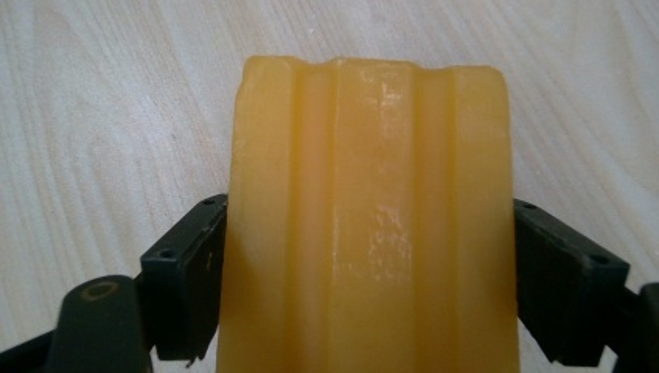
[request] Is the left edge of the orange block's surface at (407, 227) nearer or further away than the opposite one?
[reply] nearer
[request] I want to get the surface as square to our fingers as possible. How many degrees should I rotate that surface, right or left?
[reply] turn it left by 6 degrees
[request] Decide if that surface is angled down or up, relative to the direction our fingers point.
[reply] up
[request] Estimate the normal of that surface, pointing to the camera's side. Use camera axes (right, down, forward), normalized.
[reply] x=0.10, y=-0.08, z=-0.99
